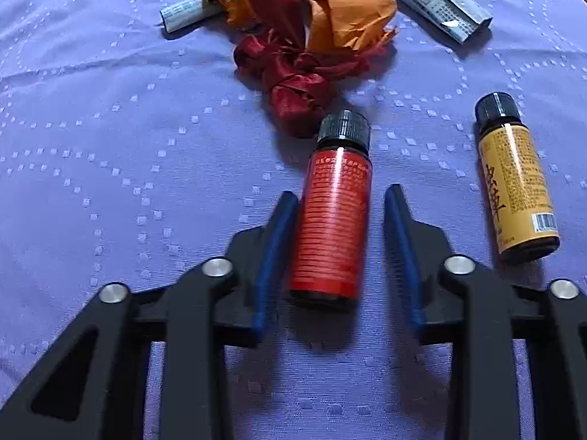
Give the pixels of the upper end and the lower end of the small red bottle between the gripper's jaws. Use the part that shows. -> (348, 110) and (322, 308)
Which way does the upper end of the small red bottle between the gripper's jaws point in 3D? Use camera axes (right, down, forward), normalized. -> [0.18, -0.92, 0.36]
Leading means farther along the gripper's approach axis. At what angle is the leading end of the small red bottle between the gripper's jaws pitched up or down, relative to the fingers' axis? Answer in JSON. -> {"direction": "up", "degrees": 35}
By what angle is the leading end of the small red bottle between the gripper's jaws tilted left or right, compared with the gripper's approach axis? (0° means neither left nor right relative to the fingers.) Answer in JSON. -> {"direction": "right", "degrees": 8}
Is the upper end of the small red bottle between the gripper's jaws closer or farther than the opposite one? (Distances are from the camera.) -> Farther.
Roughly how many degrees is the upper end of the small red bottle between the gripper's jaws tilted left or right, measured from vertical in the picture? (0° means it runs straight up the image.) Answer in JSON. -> {"direction": "right", "degrees": 8}
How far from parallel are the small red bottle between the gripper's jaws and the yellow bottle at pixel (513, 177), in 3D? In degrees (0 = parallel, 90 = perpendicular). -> 6 degrees.
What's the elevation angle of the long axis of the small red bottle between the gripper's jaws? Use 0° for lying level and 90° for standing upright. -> 1 degree.
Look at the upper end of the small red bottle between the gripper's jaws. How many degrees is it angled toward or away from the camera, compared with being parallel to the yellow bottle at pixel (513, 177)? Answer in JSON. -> {"direction": "toward", "degrees": 1}
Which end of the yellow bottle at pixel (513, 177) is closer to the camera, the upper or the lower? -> Lower.
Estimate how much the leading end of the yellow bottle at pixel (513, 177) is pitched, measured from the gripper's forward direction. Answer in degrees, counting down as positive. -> -34
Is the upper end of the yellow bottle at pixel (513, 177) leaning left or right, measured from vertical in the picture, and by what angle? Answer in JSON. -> {"direction": "left", "degrees": 15}
